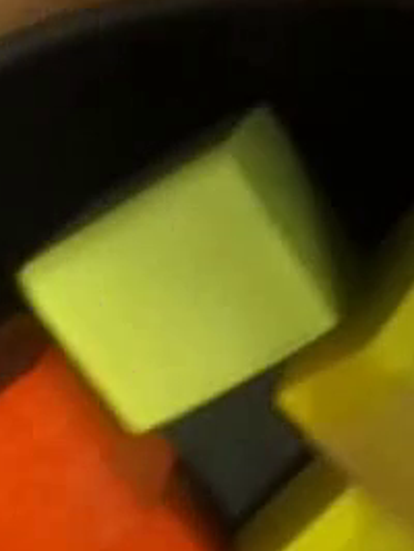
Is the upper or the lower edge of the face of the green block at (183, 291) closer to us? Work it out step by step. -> Normal (right, down, forward): x=-0.09, y=0.45, z=-0.89
Result: The upper edge.
